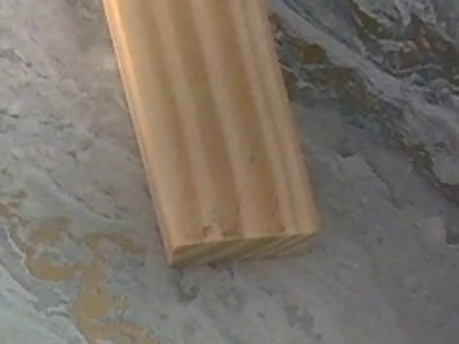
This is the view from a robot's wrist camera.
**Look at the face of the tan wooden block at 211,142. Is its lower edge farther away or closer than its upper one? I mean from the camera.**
closer

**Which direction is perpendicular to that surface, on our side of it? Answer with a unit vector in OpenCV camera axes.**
[0.14, -0.39, -0.91]

